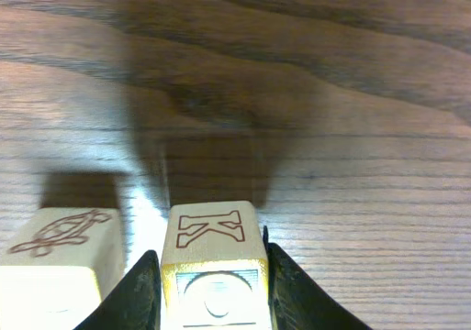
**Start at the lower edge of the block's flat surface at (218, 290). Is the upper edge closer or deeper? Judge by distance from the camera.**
closer

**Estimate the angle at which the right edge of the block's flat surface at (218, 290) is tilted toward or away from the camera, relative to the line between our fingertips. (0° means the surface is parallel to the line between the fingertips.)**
1° away

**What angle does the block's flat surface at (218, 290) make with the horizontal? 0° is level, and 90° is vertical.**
4°

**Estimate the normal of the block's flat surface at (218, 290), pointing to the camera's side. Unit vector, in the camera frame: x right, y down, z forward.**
(0.11, 0.33, -0.94)

